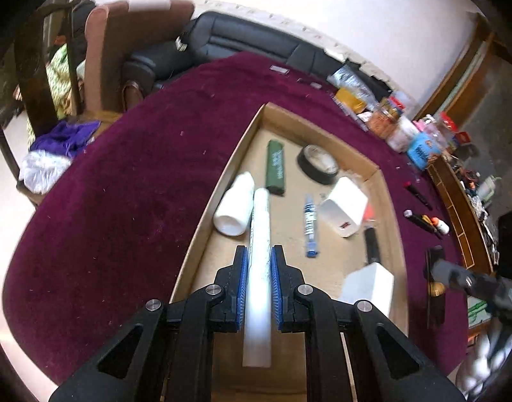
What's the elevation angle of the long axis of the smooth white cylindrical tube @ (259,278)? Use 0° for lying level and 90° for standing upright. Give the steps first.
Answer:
Ends: upper (260,188); lower (258,367)
Axis, lower to upper (right, down, forward): x=0.02, y=-0.61, z=0.79
Up: x=0.35, y=-0.54, z=-0.76
Result: 15 degrees
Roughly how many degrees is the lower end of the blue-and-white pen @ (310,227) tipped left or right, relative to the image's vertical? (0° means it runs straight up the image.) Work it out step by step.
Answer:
Ends: lower (311,258); upper (308,196)
Result: 3 degrees right
